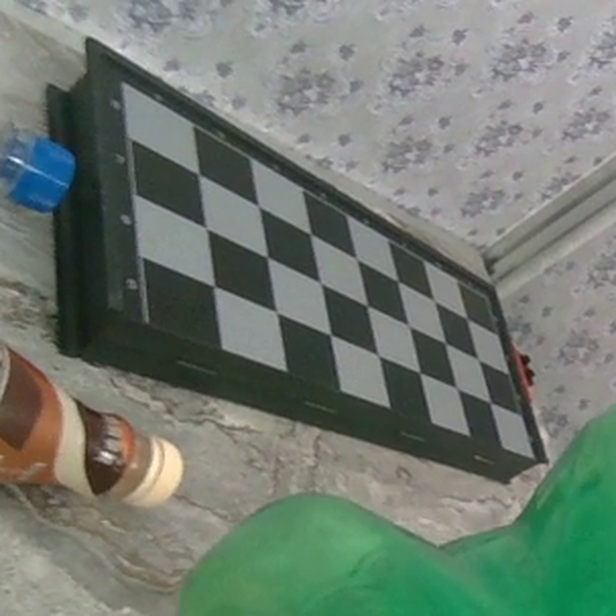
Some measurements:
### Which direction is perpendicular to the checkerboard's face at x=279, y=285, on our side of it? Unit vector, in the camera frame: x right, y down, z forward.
[0.65, -0.52, -0.55]

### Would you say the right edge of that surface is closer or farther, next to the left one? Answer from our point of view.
Farther

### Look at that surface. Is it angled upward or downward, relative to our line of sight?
Upward

